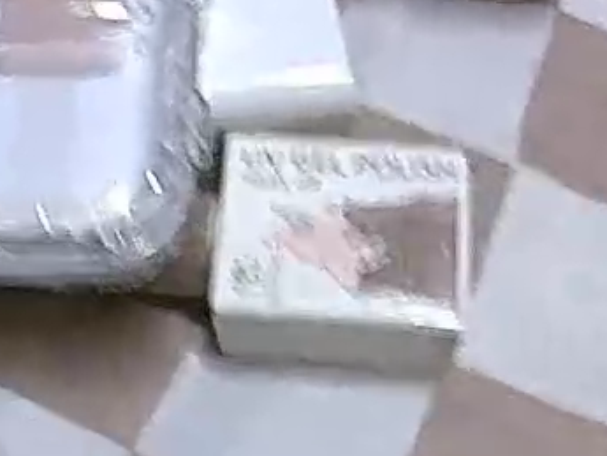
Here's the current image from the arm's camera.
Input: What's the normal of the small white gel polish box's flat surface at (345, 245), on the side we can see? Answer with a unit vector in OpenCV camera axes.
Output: [0.00, -0.43, -0.90]
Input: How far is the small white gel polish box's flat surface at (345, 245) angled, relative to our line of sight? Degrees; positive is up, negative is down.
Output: 25
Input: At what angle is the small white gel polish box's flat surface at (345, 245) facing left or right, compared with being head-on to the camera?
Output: 2 deg right
